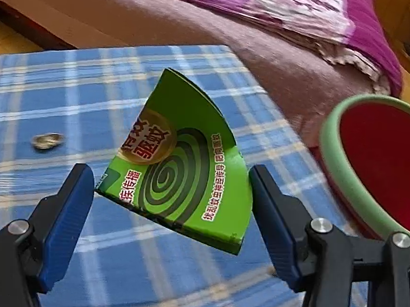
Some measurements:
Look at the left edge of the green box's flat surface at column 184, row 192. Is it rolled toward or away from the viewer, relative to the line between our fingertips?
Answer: Away from the viewer
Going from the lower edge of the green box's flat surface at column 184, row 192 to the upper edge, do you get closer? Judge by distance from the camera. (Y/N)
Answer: N
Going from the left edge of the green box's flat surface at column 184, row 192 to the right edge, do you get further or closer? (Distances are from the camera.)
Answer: Closer
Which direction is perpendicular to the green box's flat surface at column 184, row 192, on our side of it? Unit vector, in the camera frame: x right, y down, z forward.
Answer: [-0.11, -0.54, -0.83]
